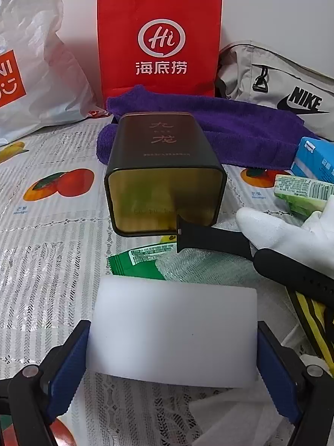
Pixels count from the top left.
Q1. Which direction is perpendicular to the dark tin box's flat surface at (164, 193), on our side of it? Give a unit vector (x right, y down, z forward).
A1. [0.08, 0.70, -0.71]

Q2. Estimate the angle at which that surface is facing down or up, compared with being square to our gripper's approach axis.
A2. 39 degrees down.

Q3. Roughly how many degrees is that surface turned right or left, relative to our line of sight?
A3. 5 degrees right.

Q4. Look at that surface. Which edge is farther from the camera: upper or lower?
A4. The lower edge.

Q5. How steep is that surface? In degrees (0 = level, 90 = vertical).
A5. 90 degrees.

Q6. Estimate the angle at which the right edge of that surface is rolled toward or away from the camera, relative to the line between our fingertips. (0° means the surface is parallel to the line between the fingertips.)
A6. 6 degrees away from the camera.

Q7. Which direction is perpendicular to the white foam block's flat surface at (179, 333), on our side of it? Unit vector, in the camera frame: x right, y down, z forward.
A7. [0.03, -0.57, -0.82]

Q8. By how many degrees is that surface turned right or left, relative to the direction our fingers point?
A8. 3 degrees right.

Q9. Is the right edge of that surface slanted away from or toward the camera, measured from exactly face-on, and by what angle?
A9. 5 degrees away from the camera.

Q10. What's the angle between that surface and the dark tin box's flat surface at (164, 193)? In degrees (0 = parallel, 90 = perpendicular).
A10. 79 degrees.

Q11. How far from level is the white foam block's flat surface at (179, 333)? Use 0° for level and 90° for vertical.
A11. 12 degrees.

